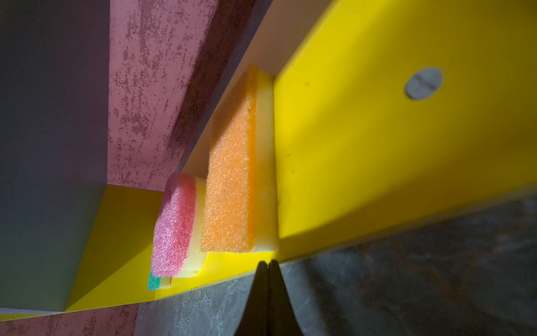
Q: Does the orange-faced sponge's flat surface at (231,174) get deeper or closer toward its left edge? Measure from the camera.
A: Deeper
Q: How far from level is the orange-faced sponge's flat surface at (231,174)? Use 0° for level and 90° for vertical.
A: 2 degrees
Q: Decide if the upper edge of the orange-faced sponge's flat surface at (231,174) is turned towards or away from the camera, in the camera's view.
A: Away
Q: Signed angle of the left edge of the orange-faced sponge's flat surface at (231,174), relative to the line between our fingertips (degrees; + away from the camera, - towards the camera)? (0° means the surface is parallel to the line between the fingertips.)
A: 53
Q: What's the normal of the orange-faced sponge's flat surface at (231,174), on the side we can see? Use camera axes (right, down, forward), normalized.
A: x=-0.78, y=-0.20, z=-0.59
